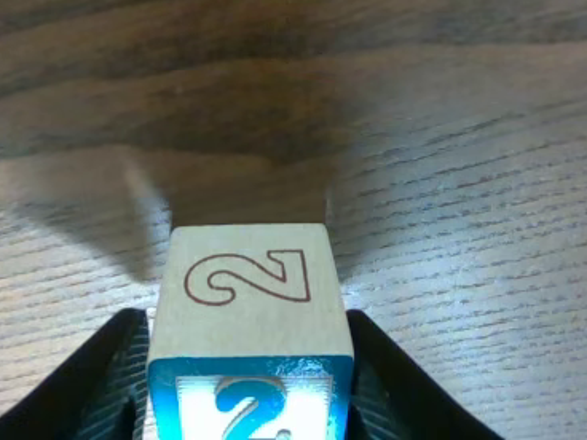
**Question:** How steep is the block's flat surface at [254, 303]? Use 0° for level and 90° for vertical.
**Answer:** 87°

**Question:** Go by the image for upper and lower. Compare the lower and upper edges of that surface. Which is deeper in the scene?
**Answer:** upper

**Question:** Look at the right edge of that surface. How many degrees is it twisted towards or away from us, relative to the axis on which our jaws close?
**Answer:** towards by 2°

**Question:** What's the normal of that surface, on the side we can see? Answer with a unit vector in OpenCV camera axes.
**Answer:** (0.03, -0.77, -0.63)

